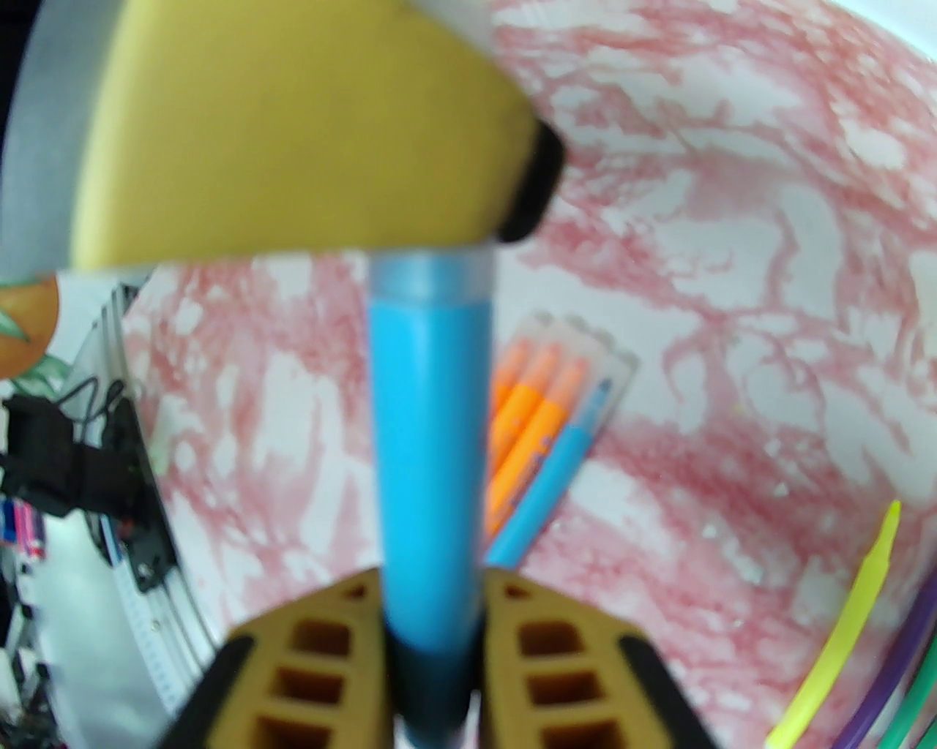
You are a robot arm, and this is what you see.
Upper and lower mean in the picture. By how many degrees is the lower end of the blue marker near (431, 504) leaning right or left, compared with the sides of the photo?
1 degree left
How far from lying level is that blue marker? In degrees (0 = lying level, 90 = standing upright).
31 degrees
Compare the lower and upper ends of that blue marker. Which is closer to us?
The upper end
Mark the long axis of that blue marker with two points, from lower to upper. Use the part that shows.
(428, 748) and (434, 246)
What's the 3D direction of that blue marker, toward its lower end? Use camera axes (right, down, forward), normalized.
x=-0.03, y=0.96, z=0.28
